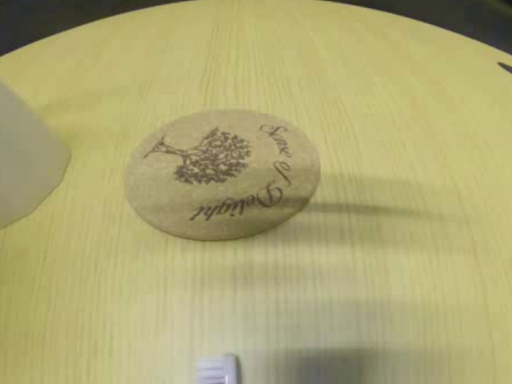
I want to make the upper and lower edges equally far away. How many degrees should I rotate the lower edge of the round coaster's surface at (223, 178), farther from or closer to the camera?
Turn it 39 deg farther from the camera.
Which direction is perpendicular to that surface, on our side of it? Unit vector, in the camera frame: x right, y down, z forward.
x=-0.01, y=-0.60, z=-0.80
